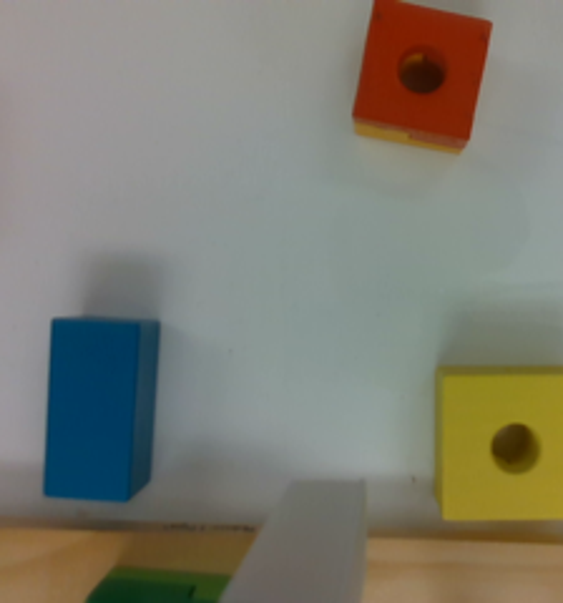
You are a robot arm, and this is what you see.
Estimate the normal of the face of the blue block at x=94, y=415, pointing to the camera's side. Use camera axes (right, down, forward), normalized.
(-0.11, 0.02, -0.99)
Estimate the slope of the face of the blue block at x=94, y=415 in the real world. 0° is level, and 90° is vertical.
1°
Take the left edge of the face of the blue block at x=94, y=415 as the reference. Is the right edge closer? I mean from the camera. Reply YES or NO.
YES
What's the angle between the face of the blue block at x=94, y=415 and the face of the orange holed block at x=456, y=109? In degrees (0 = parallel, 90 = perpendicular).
2°
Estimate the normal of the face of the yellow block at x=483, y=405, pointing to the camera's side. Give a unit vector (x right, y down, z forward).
(-0.12, 0.03, -0.99)
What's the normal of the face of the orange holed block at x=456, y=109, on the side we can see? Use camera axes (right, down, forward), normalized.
(-0.15, 0.02, -0.99)
